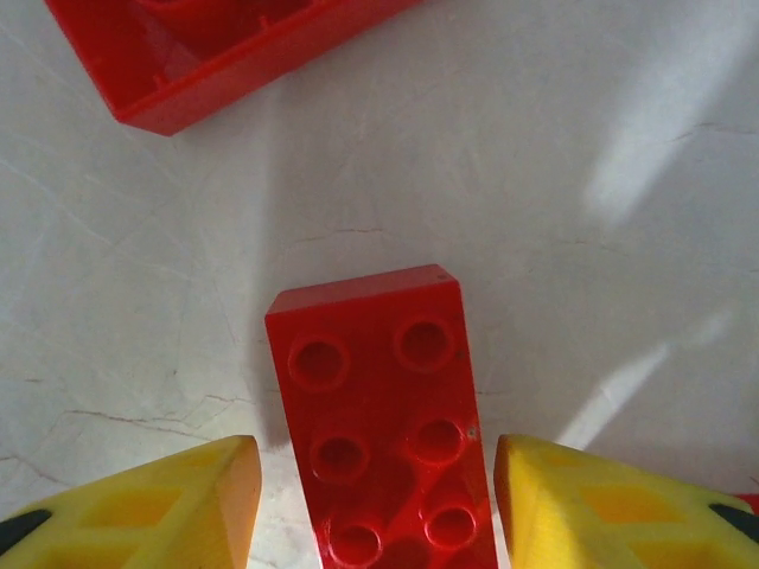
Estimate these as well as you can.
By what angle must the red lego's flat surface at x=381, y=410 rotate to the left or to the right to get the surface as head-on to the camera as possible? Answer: turn it 4° left
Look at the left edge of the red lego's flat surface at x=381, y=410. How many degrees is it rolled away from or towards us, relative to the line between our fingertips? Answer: 3° towards
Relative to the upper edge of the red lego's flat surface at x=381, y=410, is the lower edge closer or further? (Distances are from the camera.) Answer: further
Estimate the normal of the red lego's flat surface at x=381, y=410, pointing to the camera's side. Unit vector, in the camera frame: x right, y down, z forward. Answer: [0.07, 0.17, -0.98]
